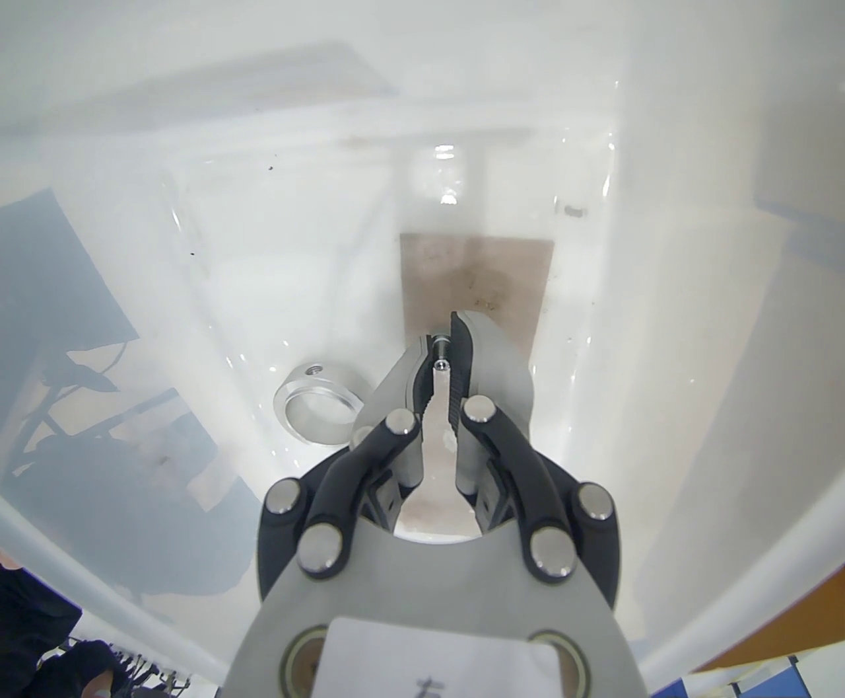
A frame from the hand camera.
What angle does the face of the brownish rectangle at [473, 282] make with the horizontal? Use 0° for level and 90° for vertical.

0 deg.

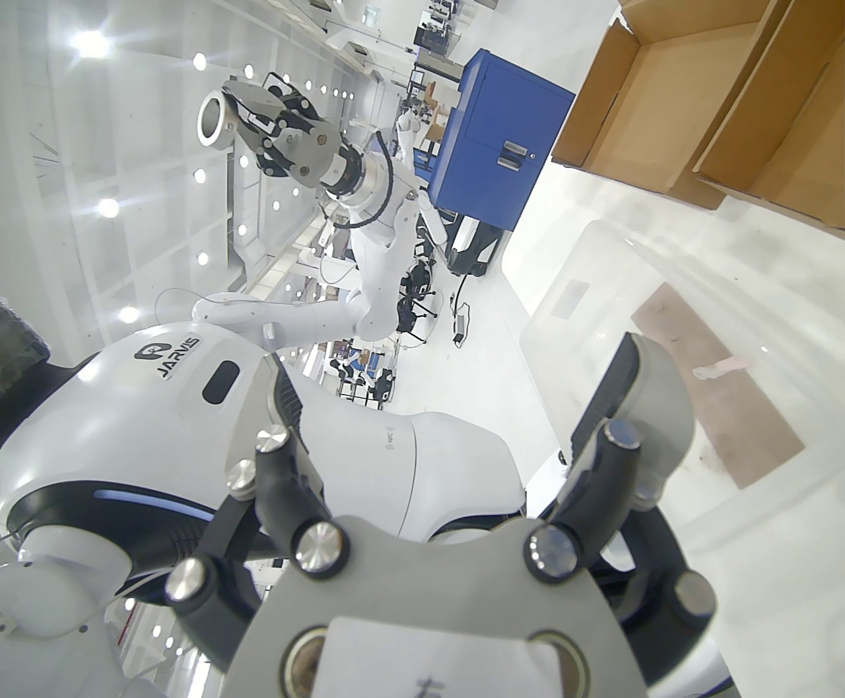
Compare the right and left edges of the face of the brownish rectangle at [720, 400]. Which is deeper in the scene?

The left edge.

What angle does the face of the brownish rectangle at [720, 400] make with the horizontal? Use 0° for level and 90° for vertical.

1 deg.

